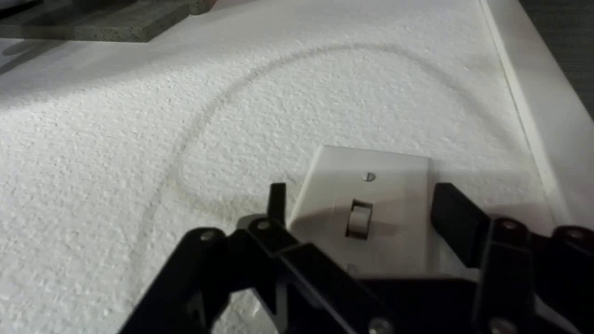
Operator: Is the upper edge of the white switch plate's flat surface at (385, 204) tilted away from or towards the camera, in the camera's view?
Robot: Away from the camera.
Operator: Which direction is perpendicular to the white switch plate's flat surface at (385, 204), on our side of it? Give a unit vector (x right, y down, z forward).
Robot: x=-0.09, y=-0.76, z=-0.64
